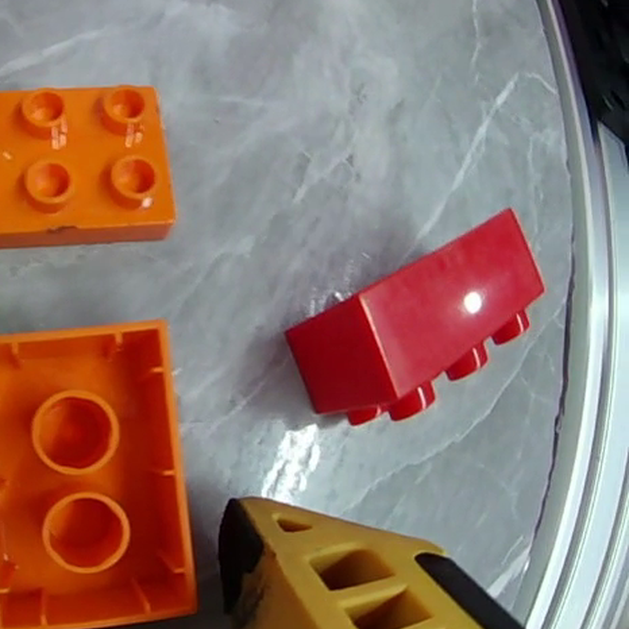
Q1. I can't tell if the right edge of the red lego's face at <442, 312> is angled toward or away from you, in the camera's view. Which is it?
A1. away

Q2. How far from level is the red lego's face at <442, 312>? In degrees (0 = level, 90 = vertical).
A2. 1°

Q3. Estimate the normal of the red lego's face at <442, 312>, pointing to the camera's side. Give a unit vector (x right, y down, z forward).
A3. [0.41, -0.21, -0.89]

